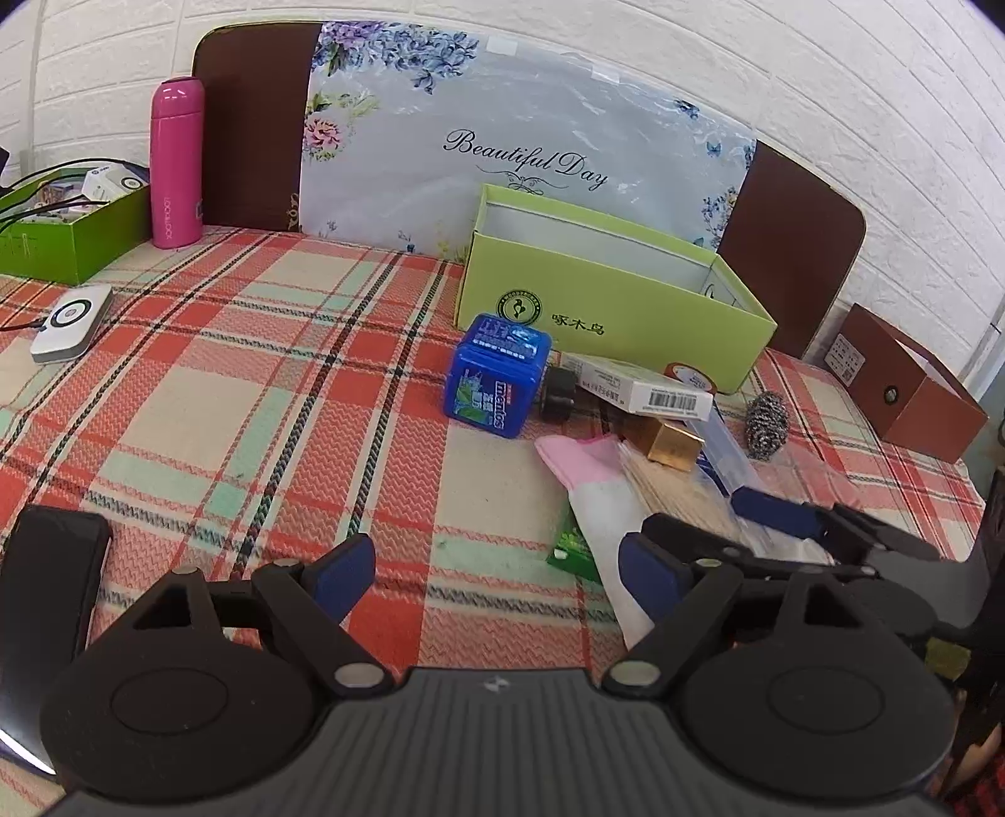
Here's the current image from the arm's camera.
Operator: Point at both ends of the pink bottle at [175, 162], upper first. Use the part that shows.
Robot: [182, 76] and [177, 248]
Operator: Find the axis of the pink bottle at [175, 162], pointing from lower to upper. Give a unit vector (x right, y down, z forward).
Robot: (0.22, -0.79, -0.57)
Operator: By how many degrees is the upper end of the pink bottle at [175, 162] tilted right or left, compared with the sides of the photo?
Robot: right by 2°
